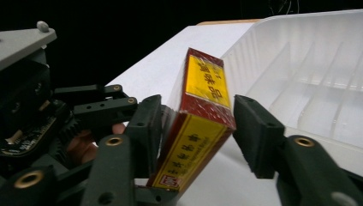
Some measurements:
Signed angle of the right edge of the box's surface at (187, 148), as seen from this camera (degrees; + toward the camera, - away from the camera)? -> 2
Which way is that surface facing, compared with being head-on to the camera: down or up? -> Down.
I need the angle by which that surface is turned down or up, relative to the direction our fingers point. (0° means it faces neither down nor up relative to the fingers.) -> 21° down.
